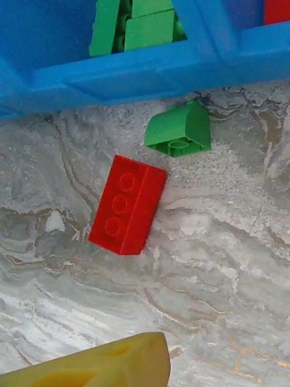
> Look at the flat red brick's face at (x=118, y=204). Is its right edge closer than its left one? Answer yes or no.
Yes
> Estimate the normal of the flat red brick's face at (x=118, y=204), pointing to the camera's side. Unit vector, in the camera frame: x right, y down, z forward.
x=-0.51, y=-0.11, z=-0.85
